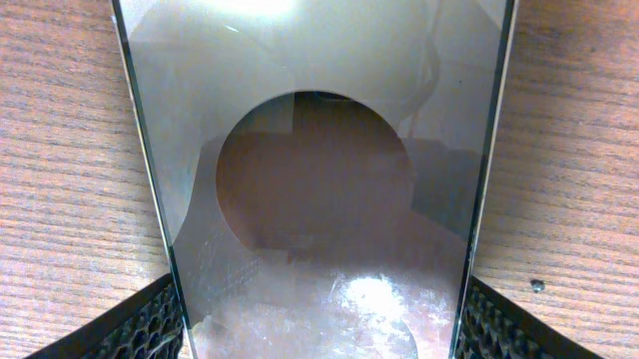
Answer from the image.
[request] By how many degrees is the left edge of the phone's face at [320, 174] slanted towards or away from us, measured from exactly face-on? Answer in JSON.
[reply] {"direction": "away", "degrees": 2}
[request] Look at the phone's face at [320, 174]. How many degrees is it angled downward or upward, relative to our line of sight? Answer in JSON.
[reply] {"direction": "down", "degrees": 17}
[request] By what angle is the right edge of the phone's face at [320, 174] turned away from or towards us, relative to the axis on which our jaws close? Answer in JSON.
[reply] {"direction": "towards", "degrees": 1}
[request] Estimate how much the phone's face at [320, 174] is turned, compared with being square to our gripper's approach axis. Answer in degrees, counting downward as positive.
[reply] -8
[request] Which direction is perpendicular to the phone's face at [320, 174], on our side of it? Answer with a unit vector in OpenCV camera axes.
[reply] x=-0.03, y=0.32, z=-0.95
